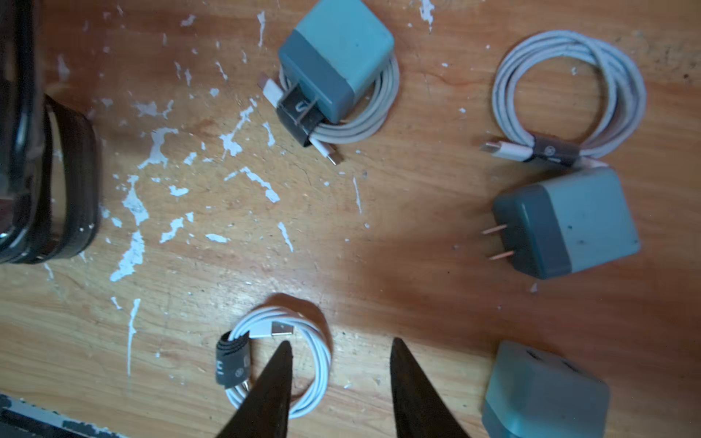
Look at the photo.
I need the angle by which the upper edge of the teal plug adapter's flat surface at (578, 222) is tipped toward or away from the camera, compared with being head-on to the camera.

1° toward

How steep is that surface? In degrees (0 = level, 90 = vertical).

3°

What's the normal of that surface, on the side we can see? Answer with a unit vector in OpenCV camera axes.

[-0.04, 0.00, -1.00]

